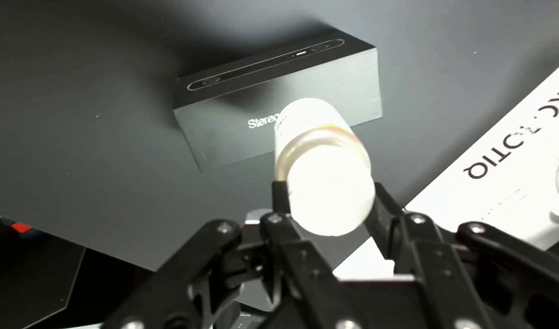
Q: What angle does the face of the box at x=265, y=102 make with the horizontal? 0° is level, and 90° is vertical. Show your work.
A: Normal (right, down, forward): x=0.22, y=0.51, z=-0.83
Up: x=0.22, y=0.51, z=-0.83
Result: 0 degrees.
